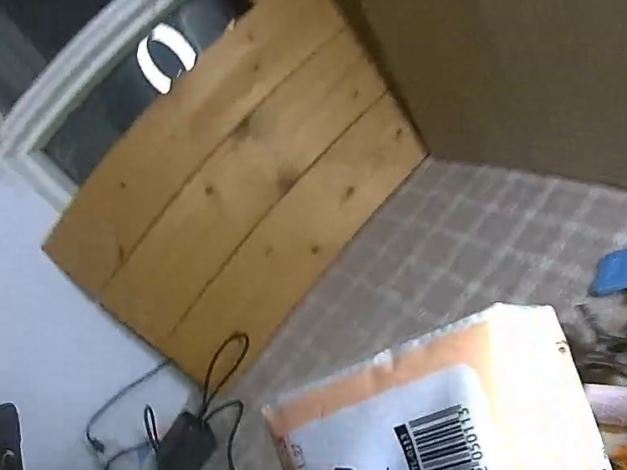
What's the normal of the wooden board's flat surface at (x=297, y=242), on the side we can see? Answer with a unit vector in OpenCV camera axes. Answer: x=0.20, y=0.04, z=-0.98
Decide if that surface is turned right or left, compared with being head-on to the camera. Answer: right
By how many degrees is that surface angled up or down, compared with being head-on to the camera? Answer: 3° down
